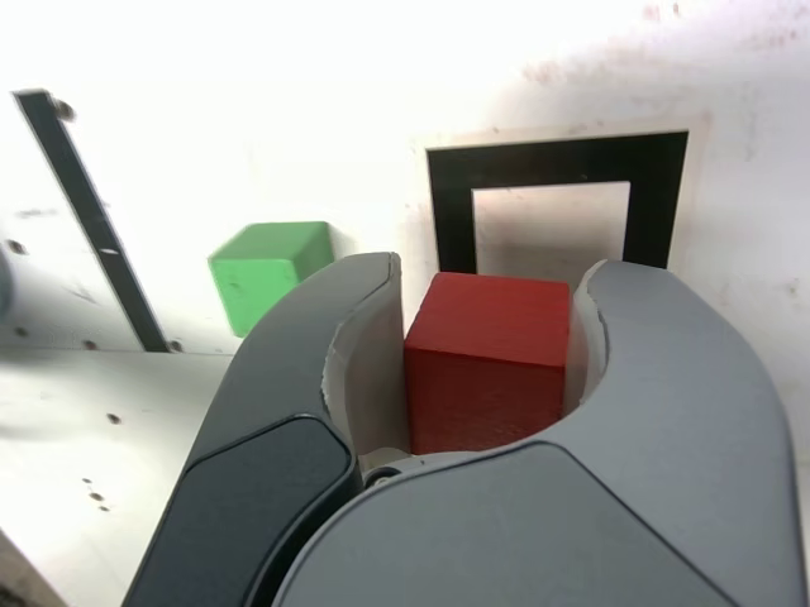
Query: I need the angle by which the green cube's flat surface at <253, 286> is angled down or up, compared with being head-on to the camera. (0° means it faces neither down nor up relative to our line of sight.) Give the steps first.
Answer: Normal (right, down, forward): x=-0.20, y=0.52, z=-0.83
Result: 33° down.
